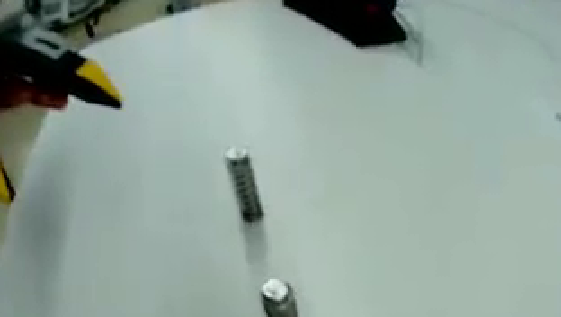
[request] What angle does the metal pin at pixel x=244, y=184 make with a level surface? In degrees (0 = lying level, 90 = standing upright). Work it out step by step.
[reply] Ends: upper x=234, y=147; lower x=254, y=220
Axis, lower to upper (right, down, forward): x=-0.12, y=-0.75, z=-0.65
Up: x=-0.11, y=-0.74, z=-0.66
Result: 89°.
